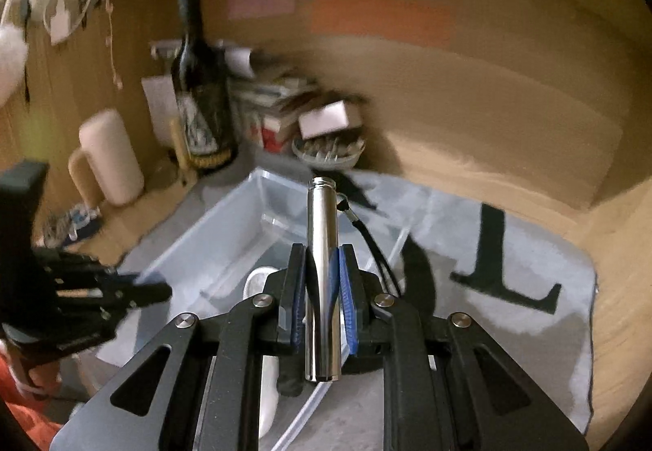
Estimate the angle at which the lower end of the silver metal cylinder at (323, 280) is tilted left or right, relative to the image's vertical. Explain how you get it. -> Ends: lower (323, 381); upper (322, 177)
Result: 0°.
